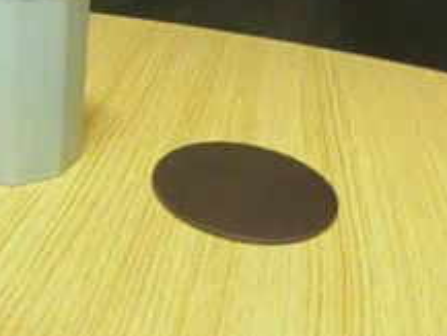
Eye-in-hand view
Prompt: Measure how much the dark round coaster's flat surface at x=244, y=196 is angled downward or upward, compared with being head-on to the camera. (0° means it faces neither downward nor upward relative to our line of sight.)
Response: 57° up.

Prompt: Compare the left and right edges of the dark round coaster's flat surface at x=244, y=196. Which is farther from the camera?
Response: Right.

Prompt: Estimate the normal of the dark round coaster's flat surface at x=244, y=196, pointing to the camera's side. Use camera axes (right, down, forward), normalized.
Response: [0.14, -0.85, -0.50]

